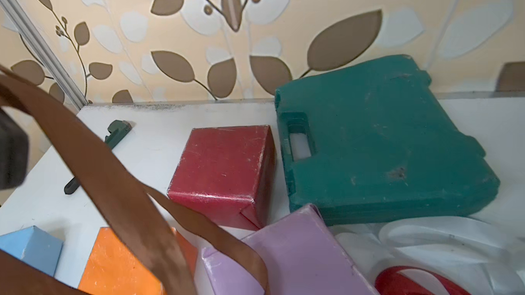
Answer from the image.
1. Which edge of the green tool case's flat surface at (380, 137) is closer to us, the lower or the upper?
The lower edge
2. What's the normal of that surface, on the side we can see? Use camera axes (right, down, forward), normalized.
[-0.15, -0.67, -0.72]
